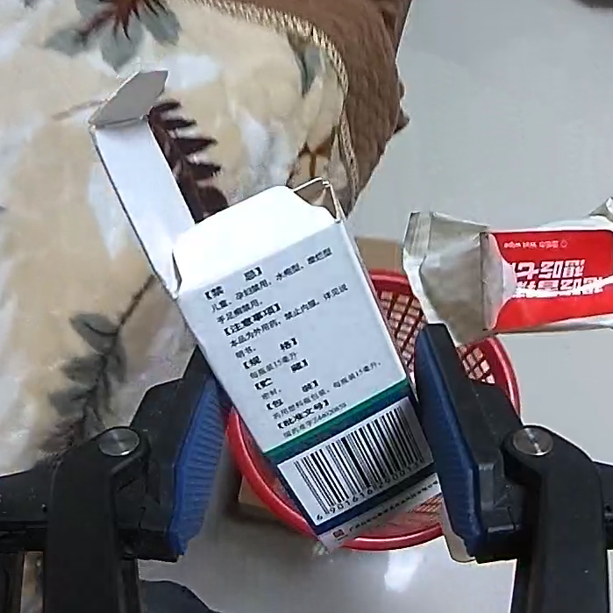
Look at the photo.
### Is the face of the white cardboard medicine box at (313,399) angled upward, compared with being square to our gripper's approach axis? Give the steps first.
Normal (right, down, forward): x=0.19, y=0.23, z=-0.95
Fingers: x=0.02, y=-0.45, z=0.89
Result: yes

